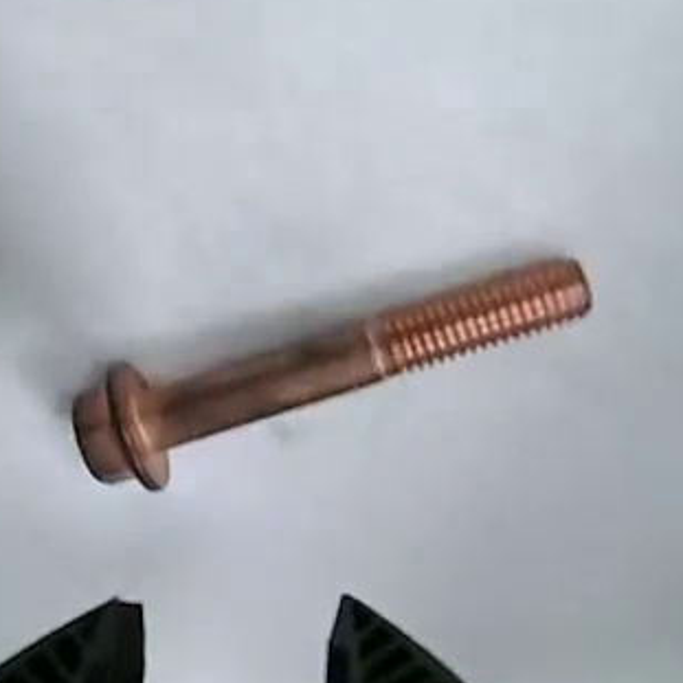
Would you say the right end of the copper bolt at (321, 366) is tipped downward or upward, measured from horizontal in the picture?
upward
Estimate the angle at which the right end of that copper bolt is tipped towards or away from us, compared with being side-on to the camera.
towards us by 7 degrees
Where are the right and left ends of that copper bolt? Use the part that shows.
(586, 274) and (79, 449)
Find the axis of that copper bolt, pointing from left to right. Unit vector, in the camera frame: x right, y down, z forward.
[0.94, -0.32, -0.09]
